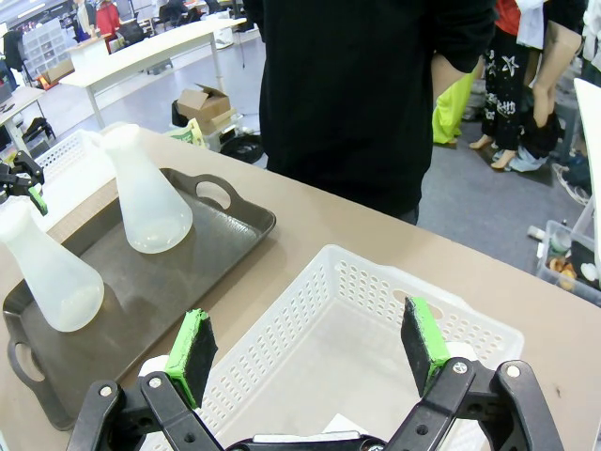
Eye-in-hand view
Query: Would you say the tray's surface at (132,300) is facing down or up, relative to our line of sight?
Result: up
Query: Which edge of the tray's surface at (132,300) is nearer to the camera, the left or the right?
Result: right
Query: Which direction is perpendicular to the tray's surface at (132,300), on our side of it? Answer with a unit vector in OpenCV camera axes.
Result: x=-0.10, y=-0.71, z=-0.70
